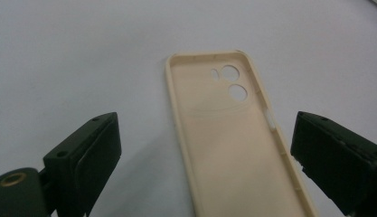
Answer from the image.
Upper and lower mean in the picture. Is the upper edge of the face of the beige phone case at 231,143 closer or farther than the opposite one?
farther

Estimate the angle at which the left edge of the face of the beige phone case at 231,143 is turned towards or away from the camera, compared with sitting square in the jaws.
towards by 11 deg

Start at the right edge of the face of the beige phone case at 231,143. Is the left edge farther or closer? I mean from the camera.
closer

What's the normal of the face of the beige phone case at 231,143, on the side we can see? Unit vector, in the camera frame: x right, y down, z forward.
x=0.20, y=-0.40, z=-0.90

